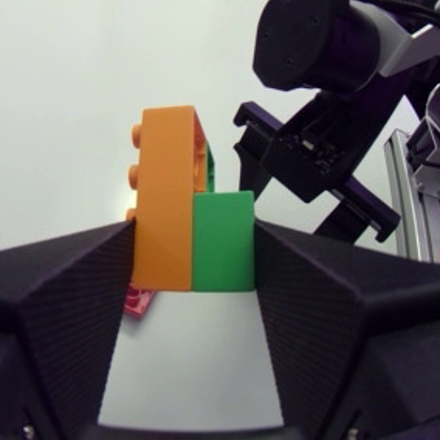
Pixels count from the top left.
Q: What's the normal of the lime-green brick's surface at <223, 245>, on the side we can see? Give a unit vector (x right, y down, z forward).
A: [-0.12, -0.14, -0.98]
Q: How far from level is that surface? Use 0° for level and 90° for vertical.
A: 31°
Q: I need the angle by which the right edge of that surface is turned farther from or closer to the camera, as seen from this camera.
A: 7° closer to the camera
